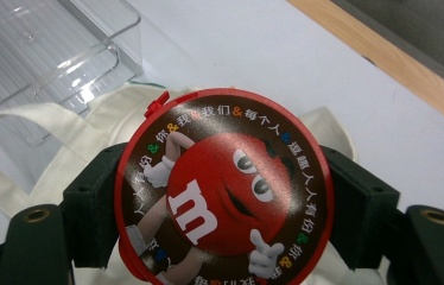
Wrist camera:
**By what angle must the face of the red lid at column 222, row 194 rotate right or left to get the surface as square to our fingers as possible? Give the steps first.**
Normal (right, down, forward): x=0.12, y=-0.02, z=-0.99
Fingers: x=-0.11, y=-0.31, z=0.95
Result: 0°.

